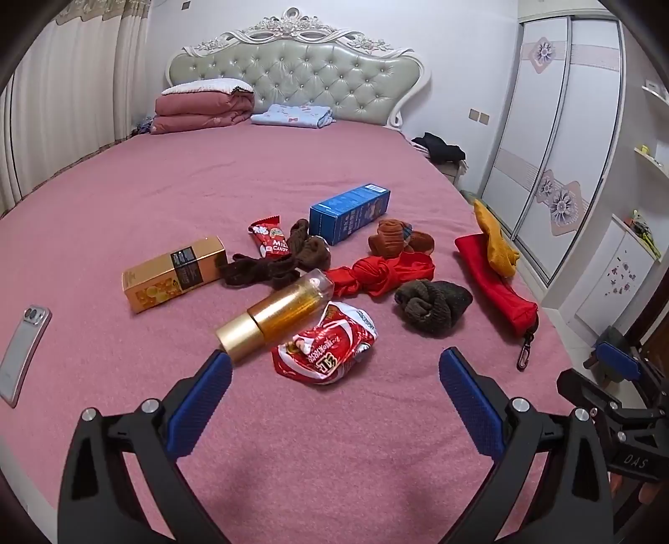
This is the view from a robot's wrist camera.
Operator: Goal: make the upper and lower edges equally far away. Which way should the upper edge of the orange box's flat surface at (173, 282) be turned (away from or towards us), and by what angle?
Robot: Turn it 33 degrees away from us
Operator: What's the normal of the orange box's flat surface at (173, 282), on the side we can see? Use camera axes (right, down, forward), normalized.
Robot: x=0.63, y=0.51, z=-0.58
